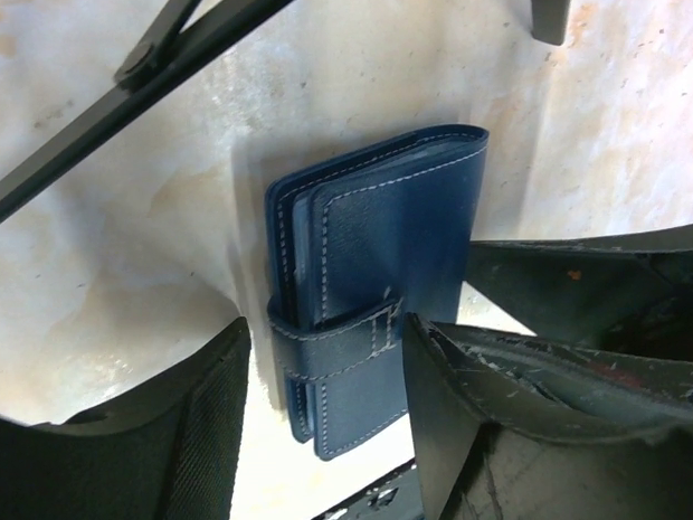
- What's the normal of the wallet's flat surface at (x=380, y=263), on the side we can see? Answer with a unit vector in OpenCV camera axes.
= [0.60, 0.39, -0.69]
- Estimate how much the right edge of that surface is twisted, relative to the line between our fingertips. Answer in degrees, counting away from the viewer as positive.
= 35
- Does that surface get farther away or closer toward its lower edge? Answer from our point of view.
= farther away
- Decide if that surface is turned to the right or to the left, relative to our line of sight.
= to the right
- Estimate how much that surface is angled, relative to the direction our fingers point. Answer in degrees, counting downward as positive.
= -21
